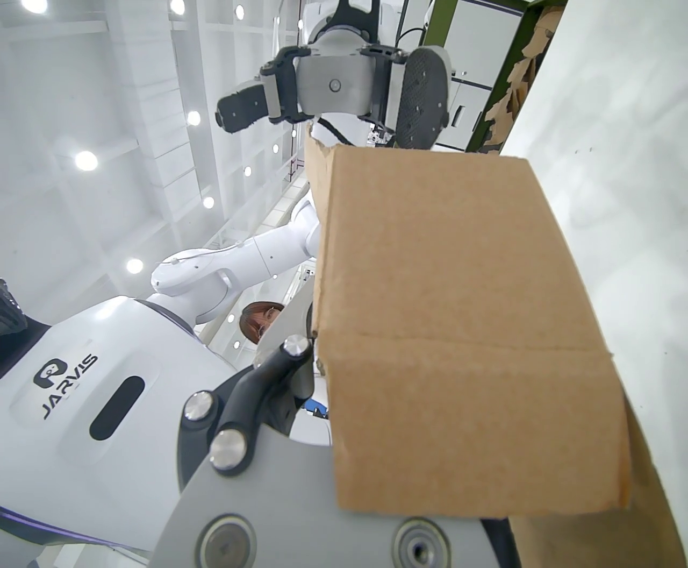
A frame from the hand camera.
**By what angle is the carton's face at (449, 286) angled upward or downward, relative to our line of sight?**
32° up

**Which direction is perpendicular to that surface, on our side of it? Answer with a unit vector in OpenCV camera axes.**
(0.00, -0.51, -0.86)

